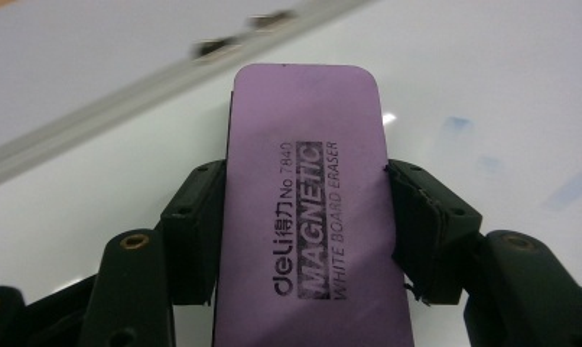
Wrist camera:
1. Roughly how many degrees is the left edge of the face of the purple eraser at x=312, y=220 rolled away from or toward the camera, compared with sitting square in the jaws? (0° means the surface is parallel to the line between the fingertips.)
toward the camera by 1°
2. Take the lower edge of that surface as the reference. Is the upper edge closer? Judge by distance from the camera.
no
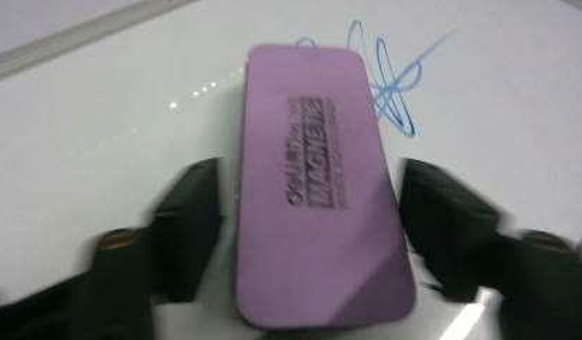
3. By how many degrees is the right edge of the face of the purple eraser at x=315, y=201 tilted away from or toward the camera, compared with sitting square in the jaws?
away from the camera by 4°
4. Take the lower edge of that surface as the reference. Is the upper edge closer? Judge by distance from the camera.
no
